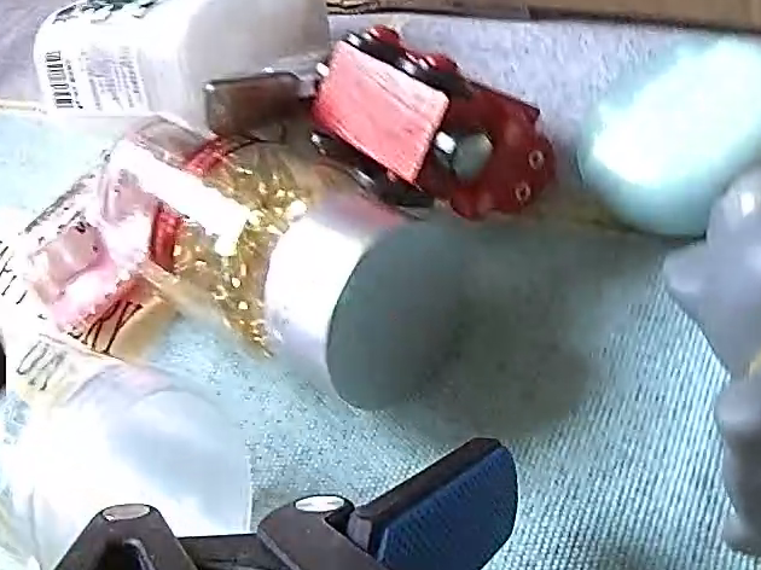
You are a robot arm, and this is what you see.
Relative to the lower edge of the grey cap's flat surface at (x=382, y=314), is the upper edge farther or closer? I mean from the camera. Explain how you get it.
Normal (right, down, forward): x=0.67, y=0.33, z=-0.67
Result: Closer.

